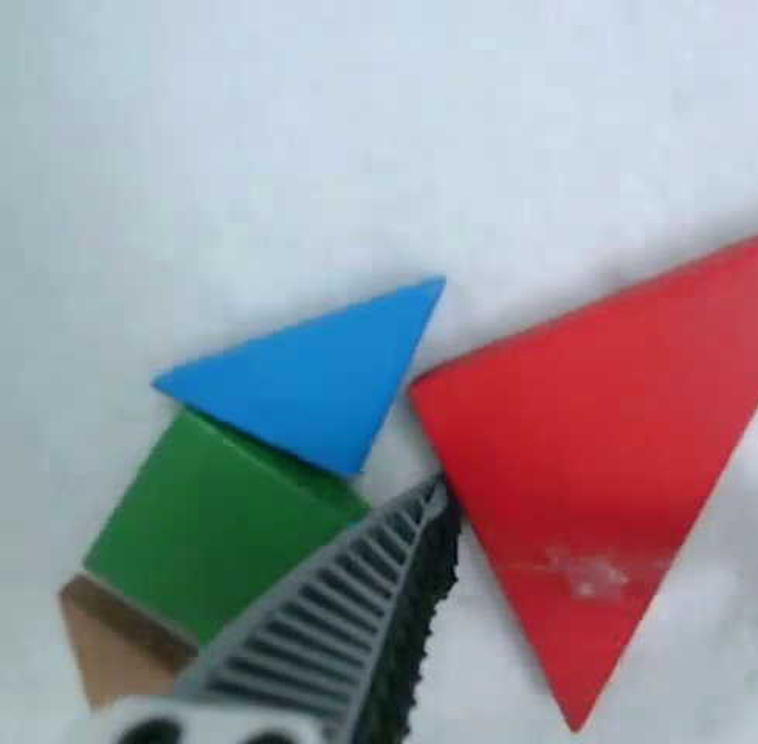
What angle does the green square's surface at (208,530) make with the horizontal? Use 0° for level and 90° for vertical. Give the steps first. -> Normal (right, down, forward): x=-0.22, y=0.24, z=-0.95
Up: x=-0.17, y=0.31, z=-0.94
Result: 5°.
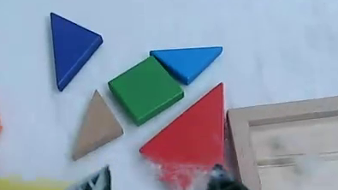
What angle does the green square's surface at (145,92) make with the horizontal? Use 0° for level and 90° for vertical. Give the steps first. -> Normal (right, down, forward): x=-0.08, y=-0.44, z=-0.89
Up: x=-0.08, y=-0.47, z=-0.88
Result: 2°.
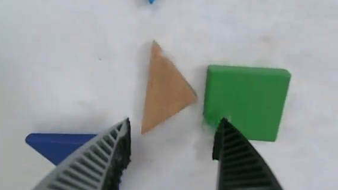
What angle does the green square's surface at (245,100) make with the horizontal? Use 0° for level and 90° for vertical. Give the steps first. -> Normal (right, down, forward): x=-0.01, y=0.42, z=-0.91
Up: x=0.01, y=0.42, z=-0.91
Result: 1°.
